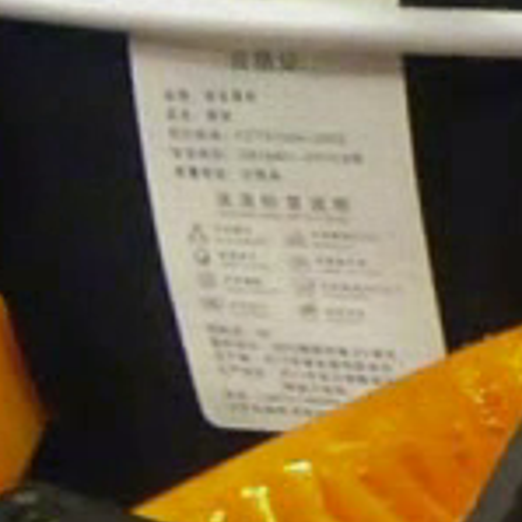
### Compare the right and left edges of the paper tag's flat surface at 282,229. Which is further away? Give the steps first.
Normal (right, down, forward): x=-0.32, y=0.36, z=-0.88
Result: left

